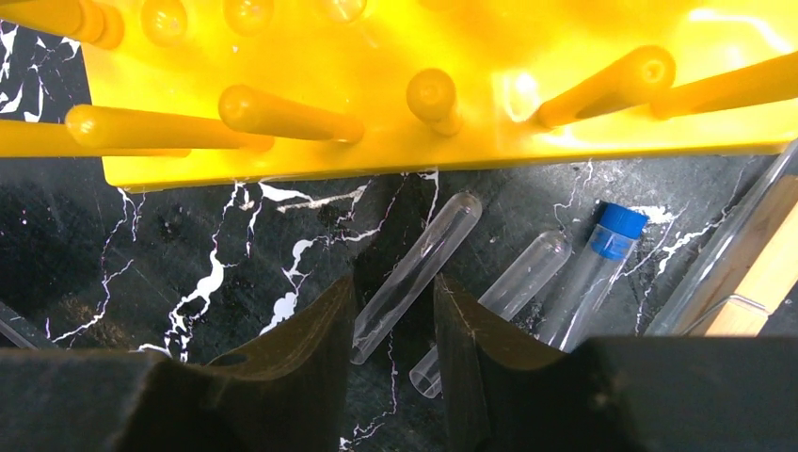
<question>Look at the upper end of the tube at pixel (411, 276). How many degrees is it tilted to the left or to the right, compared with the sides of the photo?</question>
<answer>38° to the right</answer>
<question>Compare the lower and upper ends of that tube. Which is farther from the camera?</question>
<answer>the lower end</answer>
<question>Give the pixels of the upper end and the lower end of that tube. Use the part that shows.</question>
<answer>(473, 196) and (347, 359)</answer>
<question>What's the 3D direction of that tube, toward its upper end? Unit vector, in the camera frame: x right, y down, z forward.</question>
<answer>(0.58, -0.78, -0.23)</answer>
